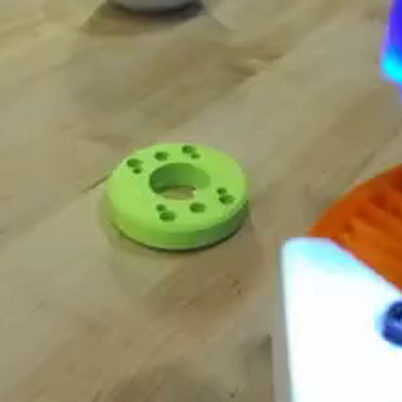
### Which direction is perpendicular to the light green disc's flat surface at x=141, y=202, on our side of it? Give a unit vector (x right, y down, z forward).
(0.01, -0.76, -0.65)

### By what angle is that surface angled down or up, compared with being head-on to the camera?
49 deg up

